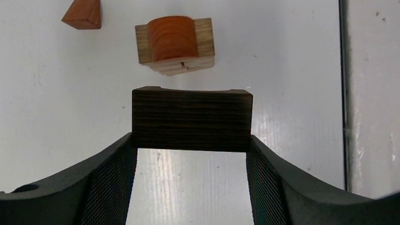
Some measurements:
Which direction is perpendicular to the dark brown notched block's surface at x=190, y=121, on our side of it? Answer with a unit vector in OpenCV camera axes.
[-0.02, 0.20, -0.98]
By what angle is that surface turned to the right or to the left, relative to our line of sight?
3 deg left
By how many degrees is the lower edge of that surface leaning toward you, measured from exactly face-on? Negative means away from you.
-13
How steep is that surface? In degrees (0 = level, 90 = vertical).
8 deg
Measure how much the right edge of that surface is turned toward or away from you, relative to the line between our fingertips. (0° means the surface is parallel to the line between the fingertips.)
0 deg
